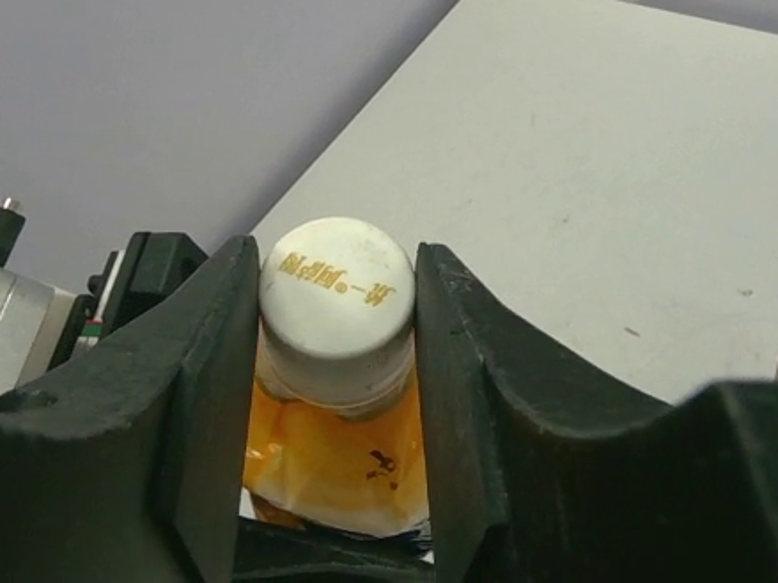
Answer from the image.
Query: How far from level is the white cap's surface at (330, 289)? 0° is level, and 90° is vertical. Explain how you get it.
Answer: Normal (right, down, forward): x=0.04, y=-0.36, z=-0.93
Up: x=-0.31, y=-0.50, z=-0.81
Result: 23°.
